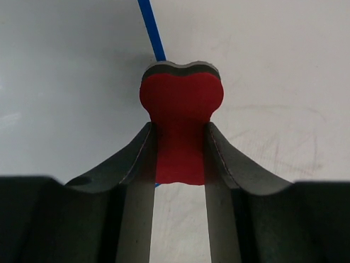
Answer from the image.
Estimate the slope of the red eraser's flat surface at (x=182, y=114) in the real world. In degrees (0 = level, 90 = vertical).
25 deg
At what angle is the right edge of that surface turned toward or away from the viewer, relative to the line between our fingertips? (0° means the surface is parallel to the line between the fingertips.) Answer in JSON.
{"direction": "away", "degrees": 3}
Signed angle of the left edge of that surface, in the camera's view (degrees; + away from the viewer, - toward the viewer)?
-3
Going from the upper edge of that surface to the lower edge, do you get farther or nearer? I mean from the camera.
Farther
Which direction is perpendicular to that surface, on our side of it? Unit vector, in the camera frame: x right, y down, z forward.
[0.02, 0.51, -0.86]
